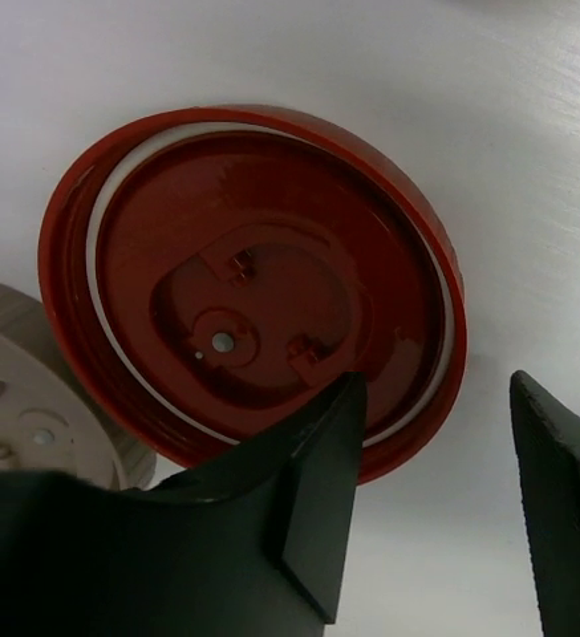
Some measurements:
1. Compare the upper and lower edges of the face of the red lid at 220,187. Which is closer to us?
The upper edge
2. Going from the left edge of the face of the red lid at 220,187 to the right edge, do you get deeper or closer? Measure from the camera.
Closer
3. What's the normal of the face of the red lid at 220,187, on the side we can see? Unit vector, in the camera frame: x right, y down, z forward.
[-0.33, 0.47, -0.82]
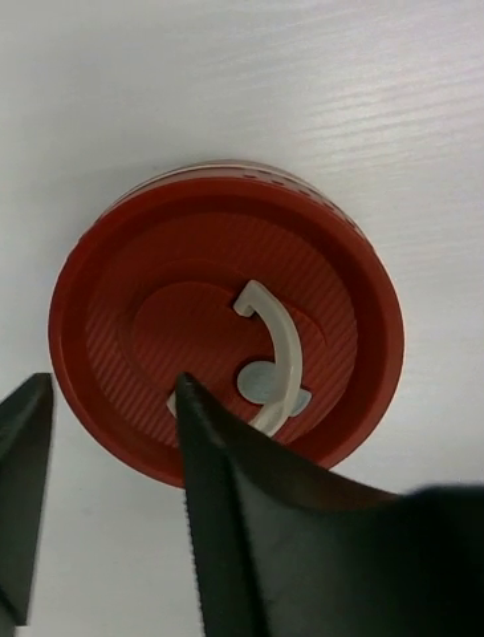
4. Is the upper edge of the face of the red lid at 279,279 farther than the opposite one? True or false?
False
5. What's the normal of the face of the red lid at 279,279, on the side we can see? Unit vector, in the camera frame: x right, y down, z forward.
[-0.03, 0.34, -0.94]
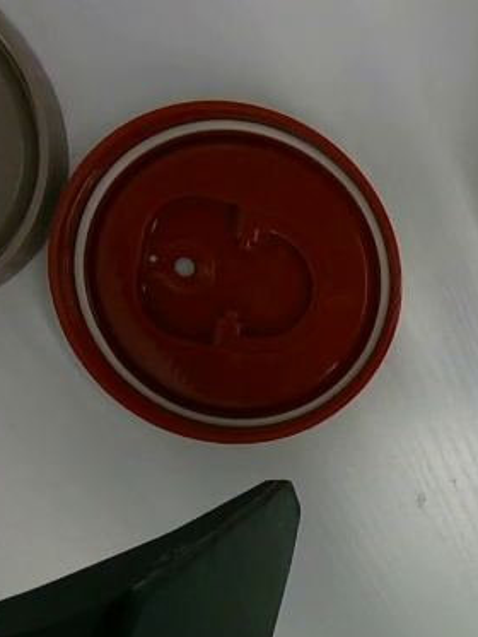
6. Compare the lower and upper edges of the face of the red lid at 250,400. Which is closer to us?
The upper edge
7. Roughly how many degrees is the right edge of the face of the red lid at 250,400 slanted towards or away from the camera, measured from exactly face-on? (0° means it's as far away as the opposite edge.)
Towards the camera by 7 deg
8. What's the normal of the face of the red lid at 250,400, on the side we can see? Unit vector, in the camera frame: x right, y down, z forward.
[-0.14, 0.08, -0.99]
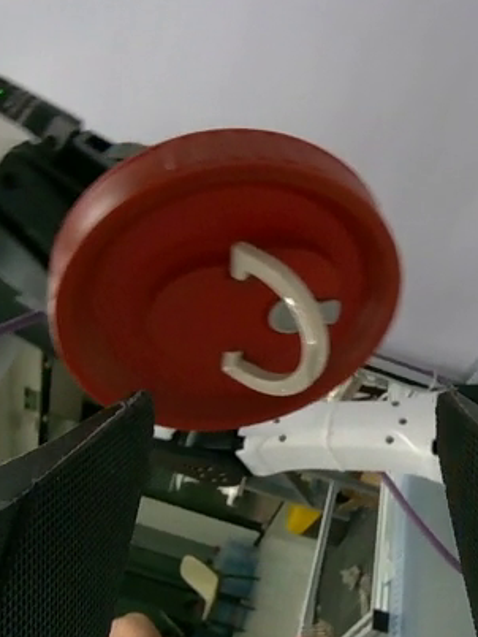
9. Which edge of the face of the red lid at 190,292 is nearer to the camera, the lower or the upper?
The upper edge
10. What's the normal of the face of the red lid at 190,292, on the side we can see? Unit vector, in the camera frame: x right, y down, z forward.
[0.18, 0.63, -0.75]
